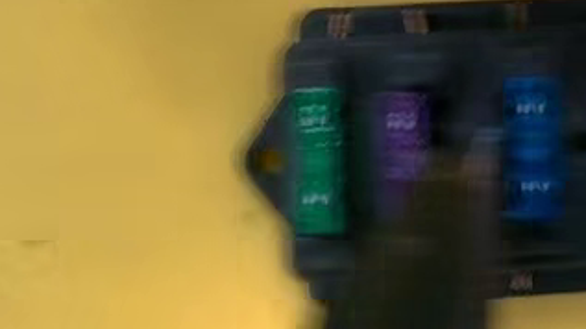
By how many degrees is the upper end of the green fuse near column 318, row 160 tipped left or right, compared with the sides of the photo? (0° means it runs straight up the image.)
left by 2 degrees
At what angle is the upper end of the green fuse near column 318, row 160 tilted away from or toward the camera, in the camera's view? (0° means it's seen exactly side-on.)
toward the camera by 1 degree
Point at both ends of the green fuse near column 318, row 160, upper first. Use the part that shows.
column 315, row 87 and column 321, row 235
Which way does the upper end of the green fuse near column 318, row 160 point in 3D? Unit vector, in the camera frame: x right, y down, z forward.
(-0.05, -1.00, -0.03)
